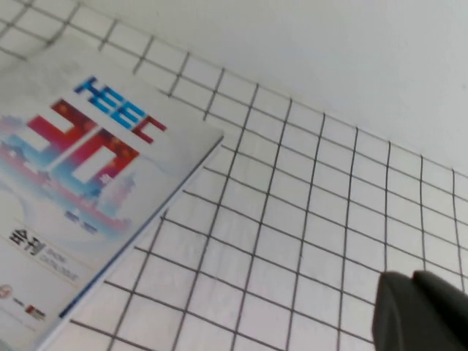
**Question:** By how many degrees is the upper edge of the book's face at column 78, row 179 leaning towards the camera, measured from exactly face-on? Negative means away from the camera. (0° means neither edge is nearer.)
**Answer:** -32

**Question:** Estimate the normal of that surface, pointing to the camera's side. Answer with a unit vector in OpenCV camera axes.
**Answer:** x=0.34, y=-0.54, z=-0.77

